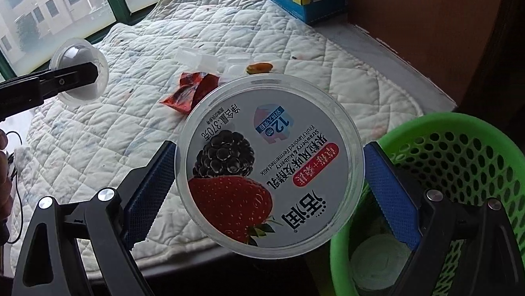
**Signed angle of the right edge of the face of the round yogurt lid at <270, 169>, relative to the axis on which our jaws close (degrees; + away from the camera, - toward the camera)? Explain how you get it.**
Normal (right, down, forward): [-0.04, -0.08, -1.00]
Line between the fingertips: [1.00, 0.01, -0.03]
Result: -1

